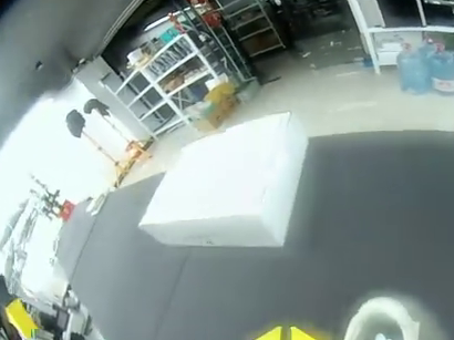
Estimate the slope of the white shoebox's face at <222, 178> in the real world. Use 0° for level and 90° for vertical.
1°.
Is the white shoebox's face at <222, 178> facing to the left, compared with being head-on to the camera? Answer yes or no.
Yes.
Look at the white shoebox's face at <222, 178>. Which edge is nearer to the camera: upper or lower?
Lower.
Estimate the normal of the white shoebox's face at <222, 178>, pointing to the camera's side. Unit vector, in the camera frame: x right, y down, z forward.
[-0.56, -0.67, -0.48]
